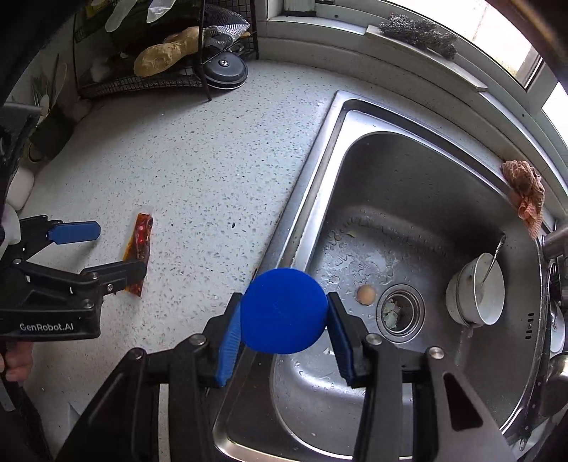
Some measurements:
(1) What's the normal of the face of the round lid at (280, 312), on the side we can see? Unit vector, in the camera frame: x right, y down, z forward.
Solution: [-0.03, -0.36, -0.93]
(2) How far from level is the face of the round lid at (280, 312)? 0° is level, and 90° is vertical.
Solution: 3 deg
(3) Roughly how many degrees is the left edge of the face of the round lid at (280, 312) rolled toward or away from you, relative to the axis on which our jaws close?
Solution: Away by 1 deg
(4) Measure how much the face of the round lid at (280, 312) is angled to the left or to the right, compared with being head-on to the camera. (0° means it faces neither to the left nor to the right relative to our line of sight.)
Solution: Left by 2 deg
